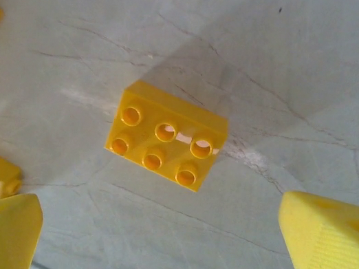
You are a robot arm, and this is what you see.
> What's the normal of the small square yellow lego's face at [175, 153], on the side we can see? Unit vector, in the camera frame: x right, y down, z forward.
[-0.17, 0.43, -0.89]
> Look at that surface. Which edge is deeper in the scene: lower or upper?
lower
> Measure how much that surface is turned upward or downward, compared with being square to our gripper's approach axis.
6° up
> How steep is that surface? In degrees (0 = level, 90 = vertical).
1°
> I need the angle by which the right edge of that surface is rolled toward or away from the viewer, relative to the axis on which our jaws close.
14° toward
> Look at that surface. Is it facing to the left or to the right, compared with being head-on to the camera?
left
